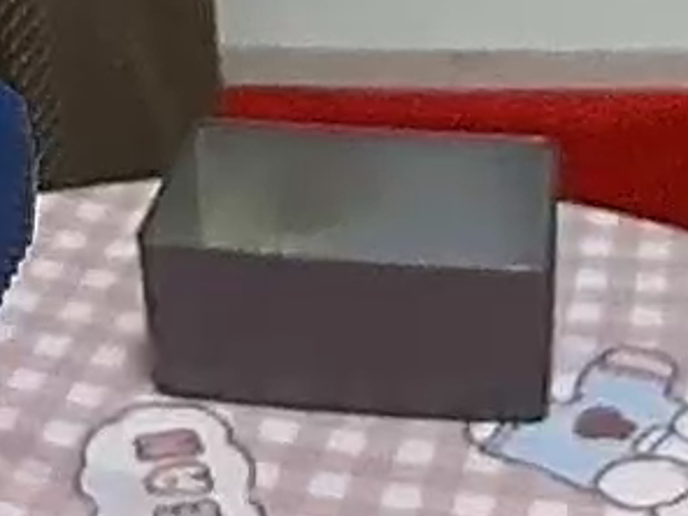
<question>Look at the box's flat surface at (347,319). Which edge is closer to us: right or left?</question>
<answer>Right.</answer>
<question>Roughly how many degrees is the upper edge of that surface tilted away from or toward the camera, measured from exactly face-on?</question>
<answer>35 degrees toward.</answer>
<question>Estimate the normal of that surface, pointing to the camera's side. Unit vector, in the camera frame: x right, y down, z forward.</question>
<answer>x=-0.13, y=0.53, z=-0.84</answer>
